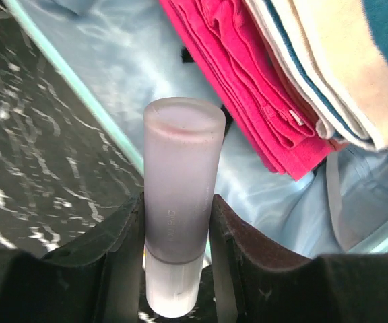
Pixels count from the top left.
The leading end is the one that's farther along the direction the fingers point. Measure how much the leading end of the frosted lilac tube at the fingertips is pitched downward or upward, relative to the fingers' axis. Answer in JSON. {"direction": "up", "degrees": 68}
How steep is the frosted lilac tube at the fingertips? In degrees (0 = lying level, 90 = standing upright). 17 deg
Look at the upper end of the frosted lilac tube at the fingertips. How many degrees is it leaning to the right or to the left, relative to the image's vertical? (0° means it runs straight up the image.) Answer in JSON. {"direction": "right", "degrees": 2}
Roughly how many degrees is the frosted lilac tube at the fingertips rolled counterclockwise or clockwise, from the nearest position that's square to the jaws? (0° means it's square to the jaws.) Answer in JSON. {"direction": "CW", "degrees": 2}
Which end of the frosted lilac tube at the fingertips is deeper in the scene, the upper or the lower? Lower
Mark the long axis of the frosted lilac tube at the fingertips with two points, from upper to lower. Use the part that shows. (182, 97) and (173, 317)
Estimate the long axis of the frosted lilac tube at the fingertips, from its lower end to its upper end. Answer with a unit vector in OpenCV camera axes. x=0.06, y=-0.89, z=-0.46
